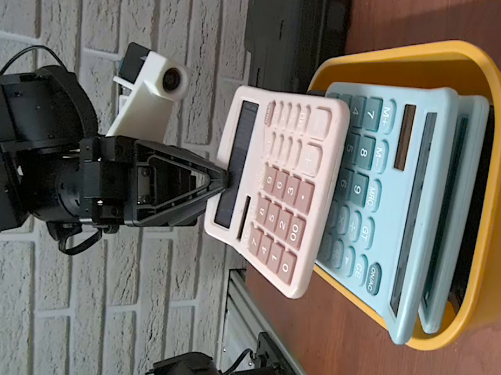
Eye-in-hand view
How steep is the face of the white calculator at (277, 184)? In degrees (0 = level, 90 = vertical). 10°
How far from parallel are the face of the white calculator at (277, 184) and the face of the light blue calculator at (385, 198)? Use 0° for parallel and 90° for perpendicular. 10°
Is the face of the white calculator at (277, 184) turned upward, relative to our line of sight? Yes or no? yes
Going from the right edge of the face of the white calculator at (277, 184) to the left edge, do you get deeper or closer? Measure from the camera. deeper
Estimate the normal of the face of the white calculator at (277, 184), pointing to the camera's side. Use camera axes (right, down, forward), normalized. [-0.89, -0.14, -0.43]
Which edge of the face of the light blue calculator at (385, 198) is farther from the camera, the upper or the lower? the upper edge
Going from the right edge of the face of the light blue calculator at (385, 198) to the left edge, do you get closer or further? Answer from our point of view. further
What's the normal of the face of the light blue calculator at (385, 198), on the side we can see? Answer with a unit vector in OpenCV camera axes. [-0.95, -0.09, -0.29]
